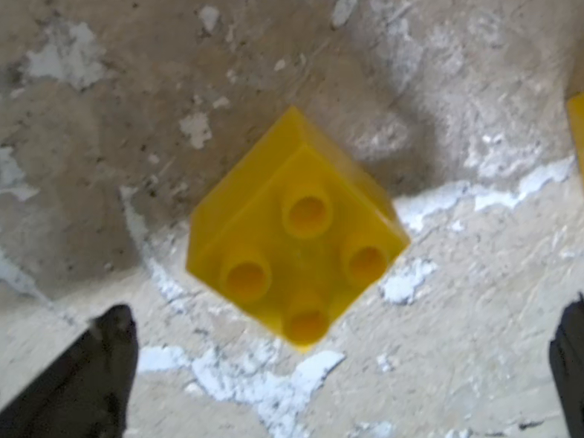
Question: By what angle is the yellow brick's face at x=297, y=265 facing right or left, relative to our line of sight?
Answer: right by 6 degrees

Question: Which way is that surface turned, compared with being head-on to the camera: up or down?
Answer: down

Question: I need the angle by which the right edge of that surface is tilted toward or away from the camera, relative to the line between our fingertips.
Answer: away from the camera by 11 degrees

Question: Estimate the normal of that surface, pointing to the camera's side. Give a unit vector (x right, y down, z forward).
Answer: x=0.07, y=0.50, z=-0.86

